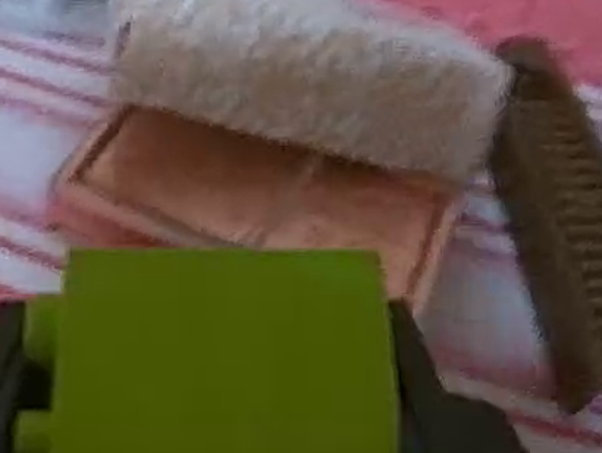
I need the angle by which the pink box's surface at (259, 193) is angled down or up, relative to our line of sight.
up by 39°
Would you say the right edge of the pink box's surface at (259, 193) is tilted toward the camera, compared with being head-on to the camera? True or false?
false
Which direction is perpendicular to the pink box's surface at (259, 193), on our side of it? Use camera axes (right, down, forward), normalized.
(0.20, -0.59, -0.78)
